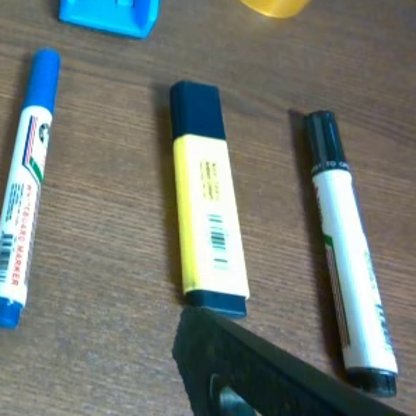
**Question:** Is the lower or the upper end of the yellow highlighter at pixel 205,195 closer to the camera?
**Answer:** lower

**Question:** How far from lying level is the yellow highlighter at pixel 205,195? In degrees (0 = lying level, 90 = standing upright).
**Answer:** 2°

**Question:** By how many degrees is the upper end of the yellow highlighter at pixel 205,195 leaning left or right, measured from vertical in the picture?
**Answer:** 5° left

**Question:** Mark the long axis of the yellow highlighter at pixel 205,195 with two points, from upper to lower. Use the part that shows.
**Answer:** 195,79 and 216,316

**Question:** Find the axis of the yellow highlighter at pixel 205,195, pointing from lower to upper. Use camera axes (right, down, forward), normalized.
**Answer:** [-0.06, -0.91, 0.41]

